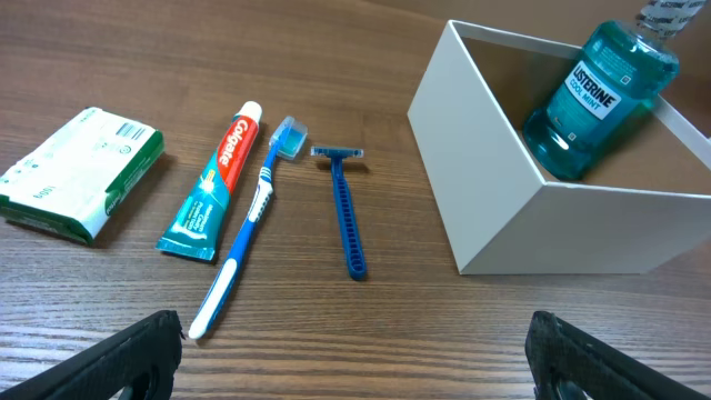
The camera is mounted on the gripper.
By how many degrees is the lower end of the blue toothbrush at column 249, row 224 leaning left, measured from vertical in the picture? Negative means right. 23
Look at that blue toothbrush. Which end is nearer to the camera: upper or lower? lower
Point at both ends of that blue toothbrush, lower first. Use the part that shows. column 199, row 341 and column 294, row 118
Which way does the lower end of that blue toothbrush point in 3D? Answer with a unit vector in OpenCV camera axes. [-0.14, 0.74, -0.66]
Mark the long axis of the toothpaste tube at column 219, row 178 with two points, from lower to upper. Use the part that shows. column 181, row 257 and column 257, row 103
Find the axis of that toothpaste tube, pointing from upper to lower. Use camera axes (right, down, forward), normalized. [-0.16, 0.80, -0.58]
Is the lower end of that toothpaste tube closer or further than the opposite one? closer
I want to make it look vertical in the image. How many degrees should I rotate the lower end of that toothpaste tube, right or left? turn it right by 26°
